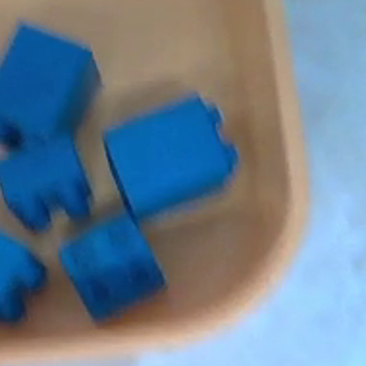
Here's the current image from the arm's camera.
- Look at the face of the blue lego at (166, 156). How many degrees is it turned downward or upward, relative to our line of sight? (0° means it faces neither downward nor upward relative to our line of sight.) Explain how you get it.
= Normal (right, down, forward): x=0.02, y=-0.28, z=-0.96
Result: Upward by 18 degrees
